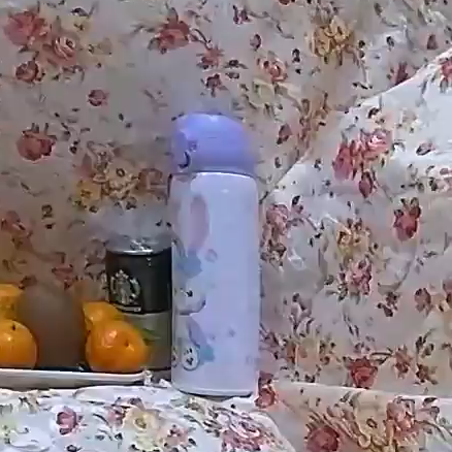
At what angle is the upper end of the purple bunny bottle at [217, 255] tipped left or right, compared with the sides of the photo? 0°
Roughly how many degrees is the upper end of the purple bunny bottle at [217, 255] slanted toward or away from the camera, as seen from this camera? Away from the camera by 3°
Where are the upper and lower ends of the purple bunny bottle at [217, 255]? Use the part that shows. [211, 114] and [213, 397]
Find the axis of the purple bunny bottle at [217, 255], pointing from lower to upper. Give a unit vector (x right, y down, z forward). x=0.02, y=-1.00, z=0.09
